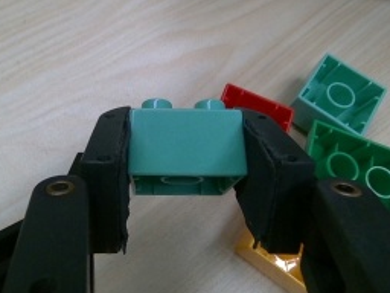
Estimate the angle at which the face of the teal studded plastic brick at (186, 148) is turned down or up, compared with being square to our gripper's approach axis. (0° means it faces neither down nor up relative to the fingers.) 38 degrees up
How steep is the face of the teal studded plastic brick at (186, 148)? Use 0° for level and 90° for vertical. 6 degrees
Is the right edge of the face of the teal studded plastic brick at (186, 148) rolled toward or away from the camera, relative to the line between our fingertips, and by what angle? 1 degree toward
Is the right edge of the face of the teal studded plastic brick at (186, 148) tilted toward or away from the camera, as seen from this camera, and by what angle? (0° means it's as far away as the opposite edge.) 4 degrees away
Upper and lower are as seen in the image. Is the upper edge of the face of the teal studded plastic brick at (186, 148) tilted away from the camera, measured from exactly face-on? yes
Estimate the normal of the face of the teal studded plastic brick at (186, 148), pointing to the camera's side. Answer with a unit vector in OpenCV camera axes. (0.10, -0.28, -0.96)
